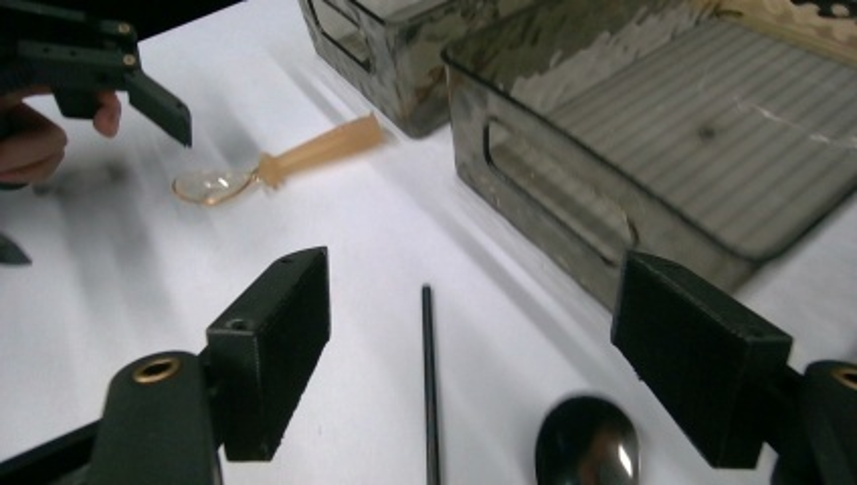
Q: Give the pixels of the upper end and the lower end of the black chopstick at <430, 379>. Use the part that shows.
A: <427, 285> and <433, 484>
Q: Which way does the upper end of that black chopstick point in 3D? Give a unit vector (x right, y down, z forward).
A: x=-0.03, y=-0.81, z=0.59
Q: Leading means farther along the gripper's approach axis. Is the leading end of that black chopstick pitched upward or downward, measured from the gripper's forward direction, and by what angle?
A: Up by 36°.
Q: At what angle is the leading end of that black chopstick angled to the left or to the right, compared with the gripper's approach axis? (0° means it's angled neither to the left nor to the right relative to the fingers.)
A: Left by 2°.
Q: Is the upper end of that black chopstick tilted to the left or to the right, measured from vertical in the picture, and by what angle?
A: Left by 2°.
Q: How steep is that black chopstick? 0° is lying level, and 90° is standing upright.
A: 0°.
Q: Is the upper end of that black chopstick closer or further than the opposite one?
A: Further.
